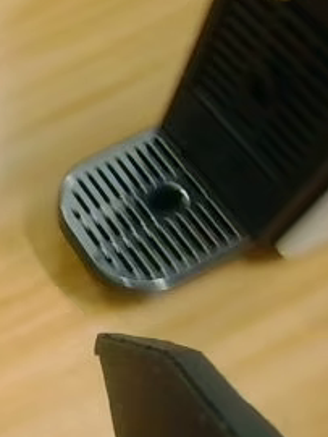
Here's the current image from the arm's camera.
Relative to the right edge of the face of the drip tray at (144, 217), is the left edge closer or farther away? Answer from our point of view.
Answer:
Closer
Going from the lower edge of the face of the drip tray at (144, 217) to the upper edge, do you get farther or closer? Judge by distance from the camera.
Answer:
Farther
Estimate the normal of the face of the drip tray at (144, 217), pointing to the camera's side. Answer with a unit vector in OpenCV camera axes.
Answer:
[0.29, -0.55, -0.78]
